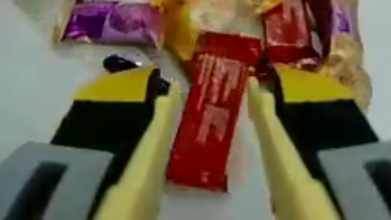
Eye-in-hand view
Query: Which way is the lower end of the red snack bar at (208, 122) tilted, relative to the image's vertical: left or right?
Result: Left
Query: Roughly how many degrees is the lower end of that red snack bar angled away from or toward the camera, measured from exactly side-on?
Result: 7 degrees toward the camera
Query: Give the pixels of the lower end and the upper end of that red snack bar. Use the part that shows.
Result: (190, 187) and (225, 57)
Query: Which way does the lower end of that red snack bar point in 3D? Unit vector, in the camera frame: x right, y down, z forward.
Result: x=-0.26, y=0.95, z=-0.14
